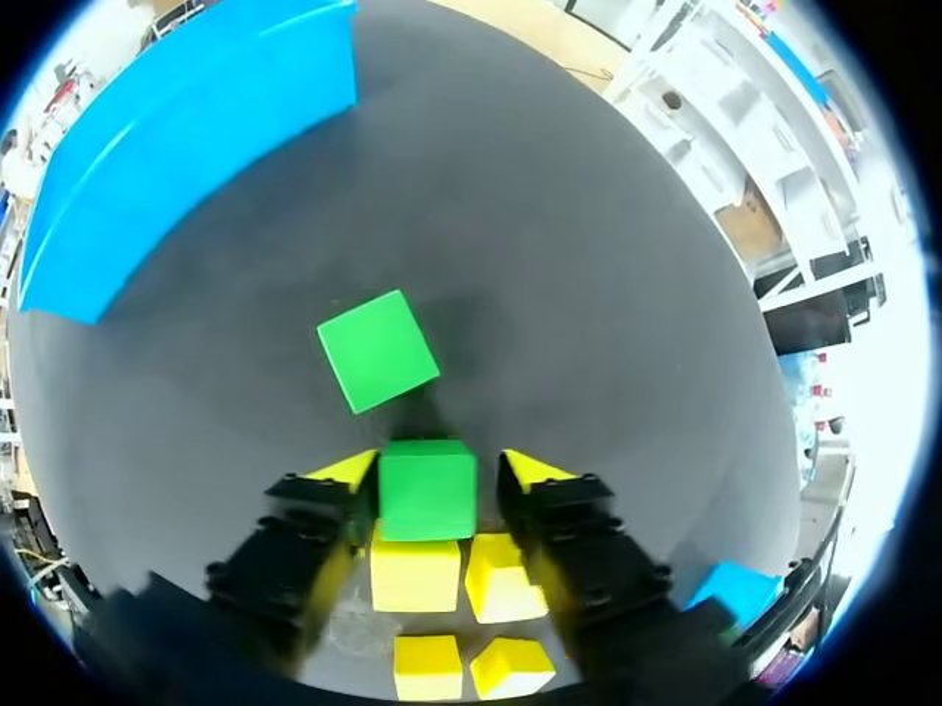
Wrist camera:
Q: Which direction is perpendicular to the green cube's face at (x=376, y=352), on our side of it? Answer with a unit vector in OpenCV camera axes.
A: x=0.21, y=-0.04, z=-0.98
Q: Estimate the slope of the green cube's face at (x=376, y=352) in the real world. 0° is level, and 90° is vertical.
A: 4°.
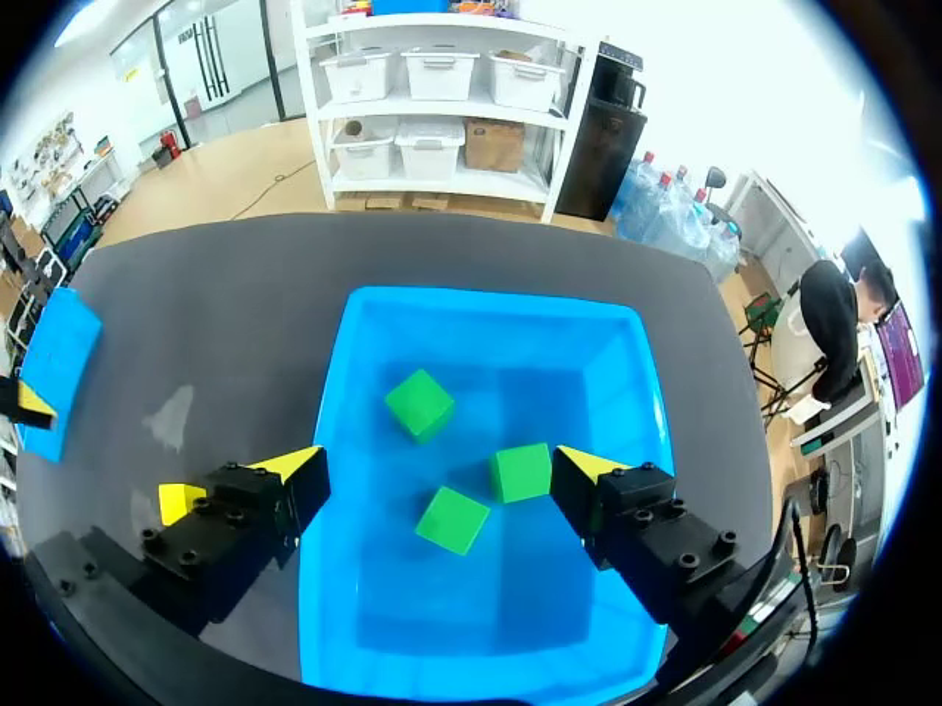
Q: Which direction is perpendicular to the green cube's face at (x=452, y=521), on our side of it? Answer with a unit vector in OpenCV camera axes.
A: x=0.09, y=-0.40, z=-0.91
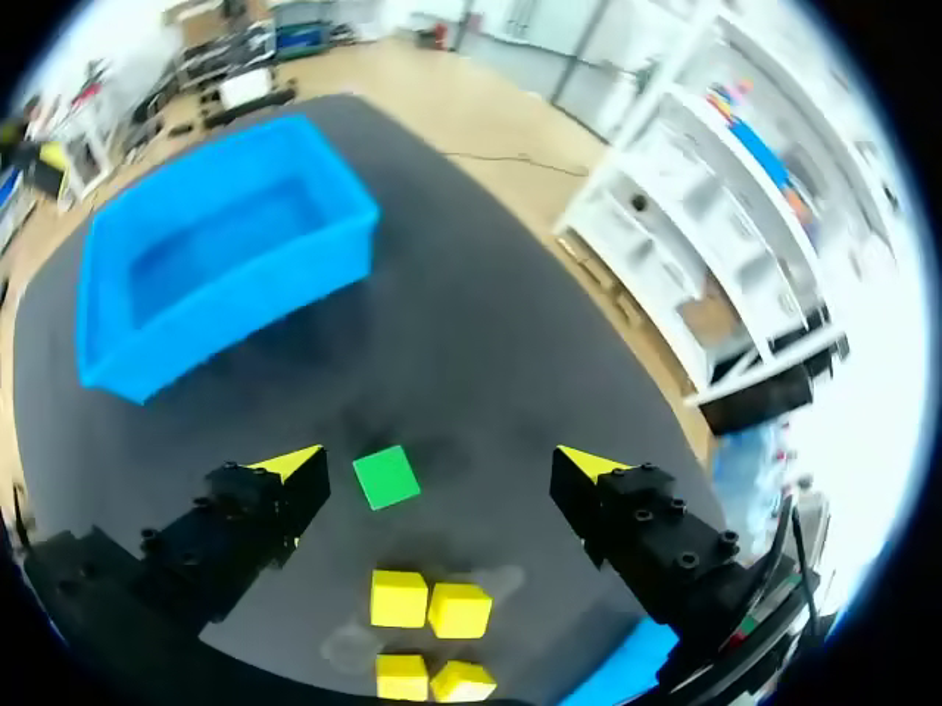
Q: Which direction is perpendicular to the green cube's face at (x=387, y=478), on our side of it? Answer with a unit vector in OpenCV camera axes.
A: x=0.31, y=-0.33, z=-0.89
